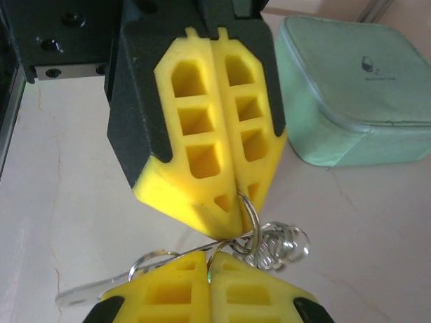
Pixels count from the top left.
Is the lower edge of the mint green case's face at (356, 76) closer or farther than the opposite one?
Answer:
closer
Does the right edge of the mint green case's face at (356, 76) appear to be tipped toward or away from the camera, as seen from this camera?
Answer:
away
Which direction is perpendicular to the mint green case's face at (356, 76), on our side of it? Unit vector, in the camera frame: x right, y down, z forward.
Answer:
(0.26, -0.53, -0.81)
